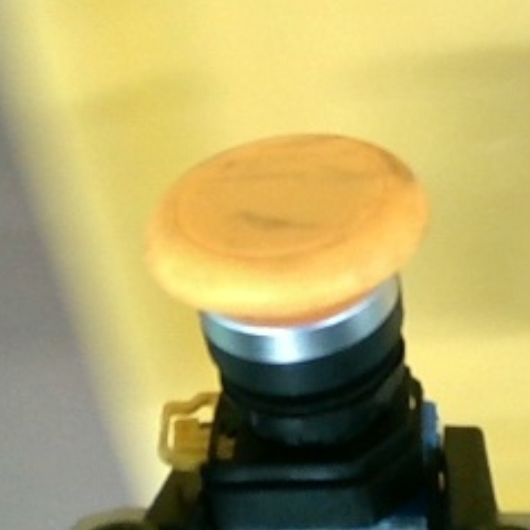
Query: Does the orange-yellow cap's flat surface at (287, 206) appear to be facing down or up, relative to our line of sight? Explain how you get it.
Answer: Normal (right, down, forward): (-0.17, -0.74, -0.65)
Result: up
